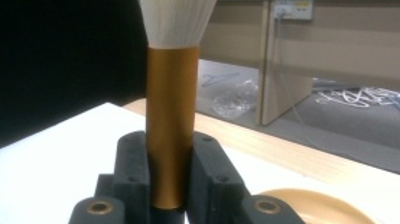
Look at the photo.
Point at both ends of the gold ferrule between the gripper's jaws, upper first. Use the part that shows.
(173, 46) and (167, 209)
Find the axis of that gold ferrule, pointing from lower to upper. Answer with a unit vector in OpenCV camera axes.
(0.05, -0.98, -0.20)
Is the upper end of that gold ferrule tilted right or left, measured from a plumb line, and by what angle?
Right by 3 deg
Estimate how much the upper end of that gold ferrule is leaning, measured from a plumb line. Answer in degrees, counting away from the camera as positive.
13
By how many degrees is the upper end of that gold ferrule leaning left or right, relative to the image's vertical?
Right by 2 deg
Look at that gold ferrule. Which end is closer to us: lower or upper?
Upper
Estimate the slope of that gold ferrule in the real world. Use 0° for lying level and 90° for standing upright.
77 deg
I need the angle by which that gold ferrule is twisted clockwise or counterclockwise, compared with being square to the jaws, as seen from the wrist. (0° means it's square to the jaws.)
0 deg
